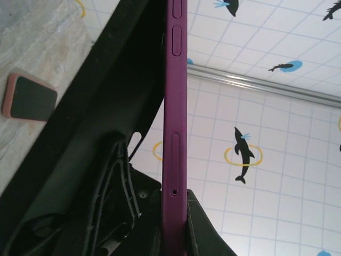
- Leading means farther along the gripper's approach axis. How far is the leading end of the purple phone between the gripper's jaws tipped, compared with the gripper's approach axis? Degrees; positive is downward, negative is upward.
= -54
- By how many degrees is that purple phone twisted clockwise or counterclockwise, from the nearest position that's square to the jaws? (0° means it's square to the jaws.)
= 2° CW.
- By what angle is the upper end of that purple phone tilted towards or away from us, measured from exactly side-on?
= 12° away.
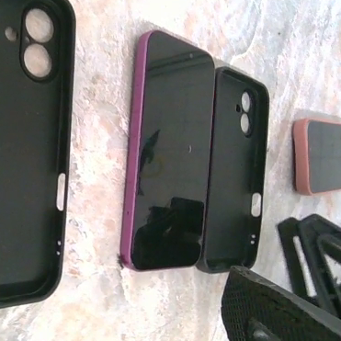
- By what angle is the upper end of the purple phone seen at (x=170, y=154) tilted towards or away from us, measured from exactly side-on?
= 6° away.
